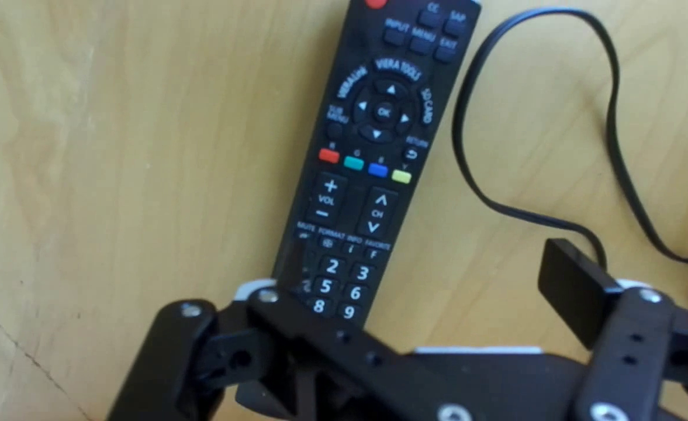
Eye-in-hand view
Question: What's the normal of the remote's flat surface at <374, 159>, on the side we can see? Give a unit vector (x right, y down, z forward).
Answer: [0.09, 0.31, -0.95]

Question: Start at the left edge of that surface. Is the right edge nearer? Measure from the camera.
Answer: no

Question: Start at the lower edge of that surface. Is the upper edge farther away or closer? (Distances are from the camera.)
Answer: closer

